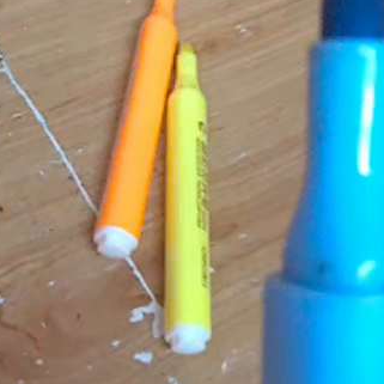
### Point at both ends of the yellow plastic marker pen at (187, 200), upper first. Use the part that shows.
(186, 45) and (188, 353)

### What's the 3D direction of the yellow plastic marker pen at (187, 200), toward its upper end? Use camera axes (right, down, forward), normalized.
(-0.01, -0.87, 0.50)

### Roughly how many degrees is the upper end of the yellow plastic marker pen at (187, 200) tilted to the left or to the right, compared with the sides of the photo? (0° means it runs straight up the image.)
0 degrees.

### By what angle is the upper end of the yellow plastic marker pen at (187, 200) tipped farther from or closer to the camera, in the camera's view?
Farther from the camera by 30 degrees.

